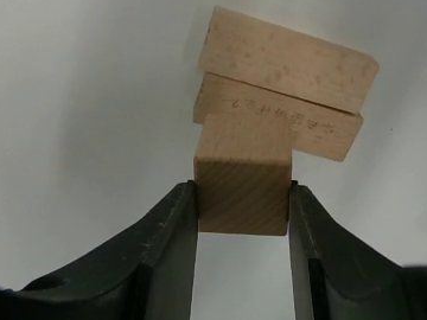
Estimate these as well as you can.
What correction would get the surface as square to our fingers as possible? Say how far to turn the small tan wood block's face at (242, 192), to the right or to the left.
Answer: Turn it right by 1°.
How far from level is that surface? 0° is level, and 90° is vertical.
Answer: 7°.
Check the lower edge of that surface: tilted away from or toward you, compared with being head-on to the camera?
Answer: Away.
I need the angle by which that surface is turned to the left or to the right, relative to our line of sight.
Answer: Left by 3°.
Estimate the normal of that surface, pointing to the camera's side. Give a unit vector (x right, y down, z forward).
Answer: [-0.10, 0.55, -0.83]
